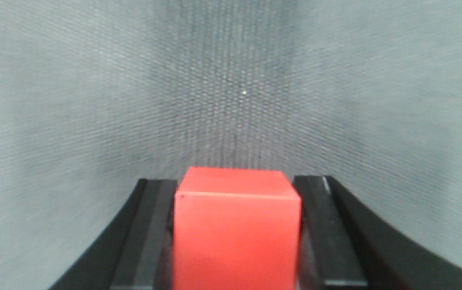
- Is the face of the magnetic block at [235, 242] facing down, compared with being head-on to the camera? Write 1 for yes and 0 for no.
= 1
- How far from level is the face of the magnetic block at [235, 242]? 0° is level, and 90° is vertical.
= 4 deg
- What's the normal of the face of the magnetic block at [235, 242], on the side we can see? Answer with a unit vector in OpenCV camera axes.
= x=-0.01, y=0.21, z=-0.98
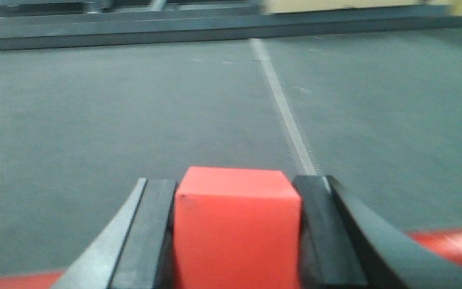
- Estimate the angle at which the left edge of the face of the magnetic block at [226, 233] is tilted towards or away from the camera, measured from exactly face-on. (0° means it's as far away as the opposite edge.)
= Towards by 1 deg
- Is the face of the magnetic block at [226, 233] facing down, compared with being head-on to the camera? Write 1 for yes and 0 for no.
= 1
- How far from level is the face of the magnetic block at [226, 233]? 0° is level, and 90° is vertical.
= 60 deg
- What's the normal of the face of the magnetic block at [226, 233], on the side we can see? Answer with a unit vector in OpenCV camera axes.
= x=0.02, y=0.11, z=-0.99
